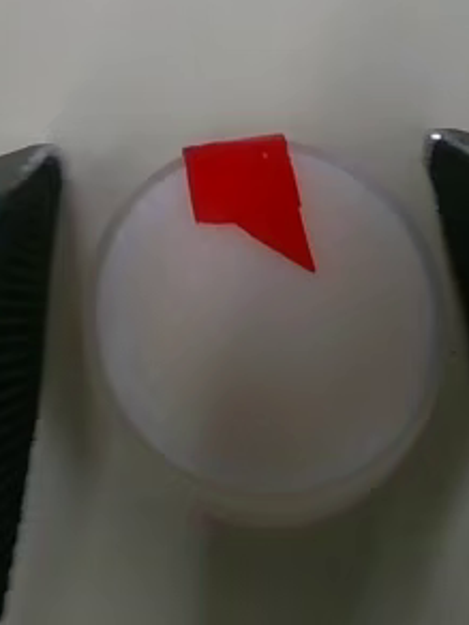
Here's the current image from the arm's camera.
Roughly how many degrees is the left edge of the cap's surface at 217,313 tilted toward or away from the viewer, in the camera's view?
2° toward
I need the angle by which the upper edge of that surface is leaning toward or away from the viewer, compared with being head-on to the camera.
18° away
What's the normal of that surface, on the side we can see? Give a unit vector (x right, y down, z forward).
(0.05, -0.31, -0.95)
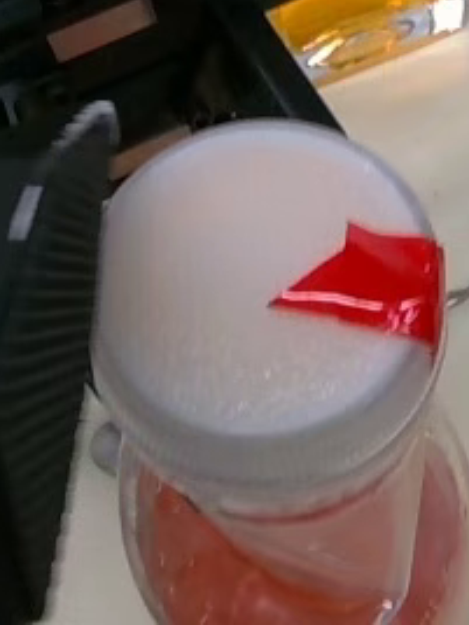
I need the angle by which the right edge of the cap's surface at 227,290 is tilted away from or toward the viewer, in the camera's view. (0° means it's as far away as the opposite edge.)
5° toward
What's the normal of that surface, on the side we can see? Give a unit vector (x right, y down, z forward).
(-0.07, -0.41, -0.91)
